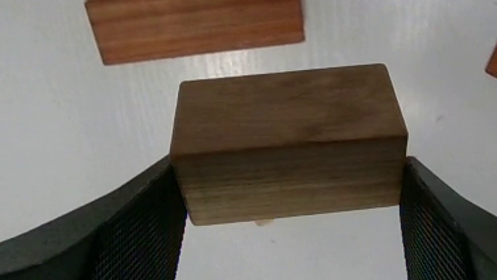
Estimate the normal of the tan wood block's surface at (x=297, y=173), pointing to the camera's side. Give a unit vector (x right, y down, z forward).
(-0.01, 0.65, -0.76)
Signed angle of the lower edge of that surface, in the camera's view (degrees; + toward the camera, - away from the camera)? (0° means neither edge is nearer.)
-45
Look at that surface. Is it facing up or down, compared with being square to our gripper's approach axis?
up
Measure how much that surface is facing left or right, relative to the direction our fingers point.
right by 6 degrees
